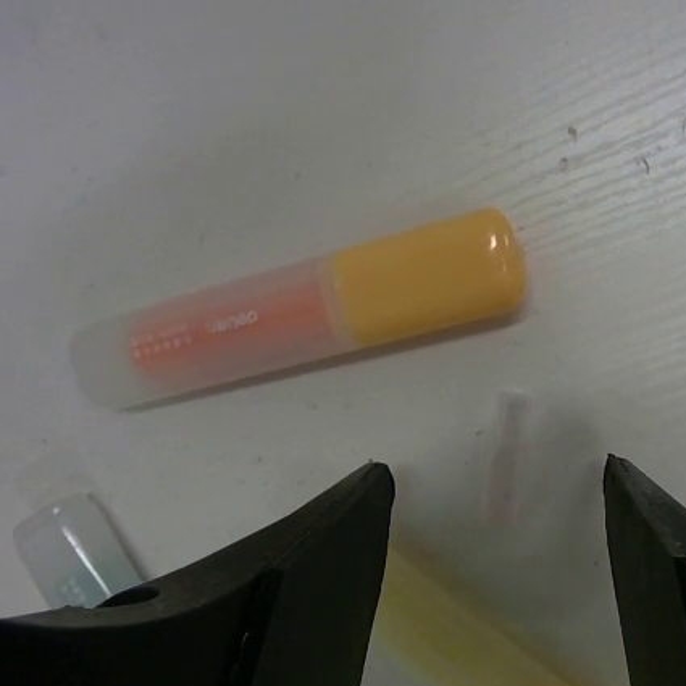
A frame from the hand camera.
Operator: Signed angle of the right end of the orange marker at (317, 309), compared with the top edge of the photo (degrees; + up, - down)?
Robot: 15
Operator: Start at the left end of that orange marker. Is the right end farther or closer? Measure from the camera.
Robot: closer
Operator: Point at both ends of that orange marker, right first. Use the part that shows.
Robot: (522, 254) and (76, 374)
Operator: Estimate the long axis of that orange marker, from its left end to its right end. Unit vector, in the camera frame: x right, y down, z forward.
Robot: (0.88, -0.24, -0.42)
